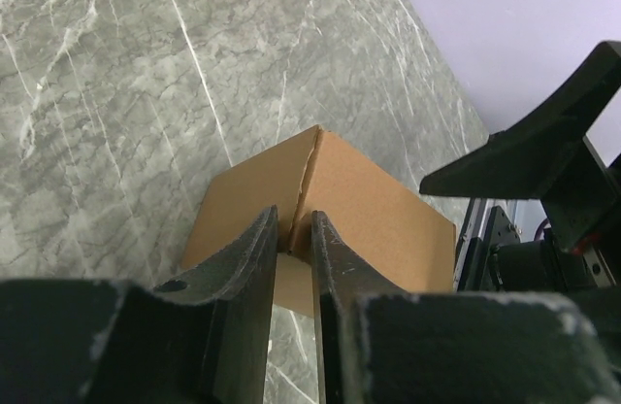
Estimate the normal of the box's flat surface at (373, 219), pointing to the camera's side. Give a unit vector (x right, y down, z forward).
(0.64, -0.19, -0.75)
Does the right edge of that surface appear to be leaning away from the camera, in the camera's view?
yes
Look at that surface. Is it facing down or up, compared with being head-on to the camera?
up
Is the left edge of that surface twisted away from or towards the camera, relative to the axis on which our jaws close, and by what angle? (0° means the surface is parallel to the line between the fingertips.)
40° towards the camera
